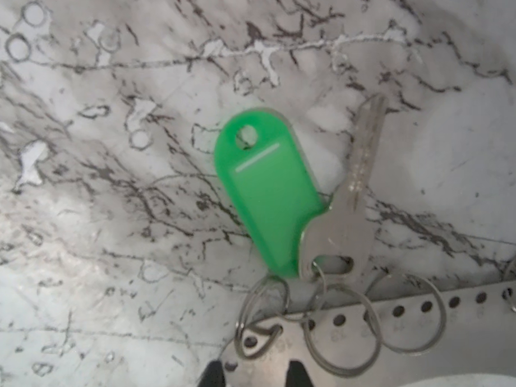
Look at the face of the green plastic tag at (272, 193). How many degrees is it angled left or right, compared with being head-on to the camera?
right by 18 degrees
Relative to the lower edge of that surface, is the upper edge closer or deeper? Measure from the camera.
closer
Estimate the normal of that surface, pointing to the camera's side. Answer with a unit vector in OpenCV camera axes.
x=0.27, y=0.29, z=-0.92
